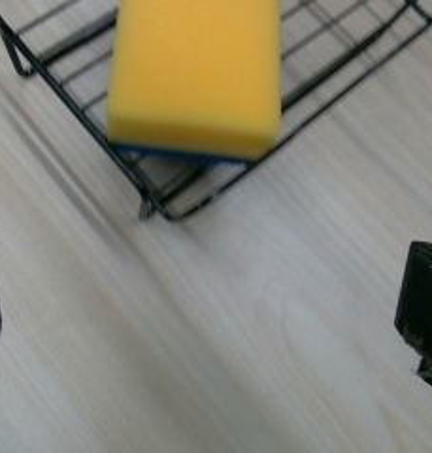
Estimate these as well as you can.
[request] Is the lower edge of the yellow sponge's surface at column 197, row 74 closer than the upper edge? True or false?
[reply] true
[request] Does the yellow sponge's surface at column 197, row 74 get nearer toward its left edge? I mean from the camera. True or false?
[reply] true
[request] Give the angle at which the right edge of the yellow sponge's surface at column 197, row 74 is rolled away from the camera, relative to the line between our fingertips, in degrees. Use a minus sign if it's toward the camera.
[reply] 5
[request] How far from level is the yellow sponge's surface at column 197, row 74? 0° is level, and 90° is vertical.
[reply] 3 degrees
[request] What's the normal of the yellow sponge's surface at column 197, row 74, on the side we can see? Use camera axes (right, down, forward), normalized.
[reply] [0.22, -0.21, -0.95]
